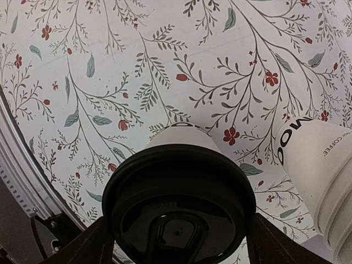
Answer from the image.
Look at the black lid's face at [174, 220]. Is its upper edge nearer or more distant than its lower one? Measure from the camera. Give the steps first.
Normal (right, down, forward): (-0.04, 0.32, -0.95)
Result: nearer
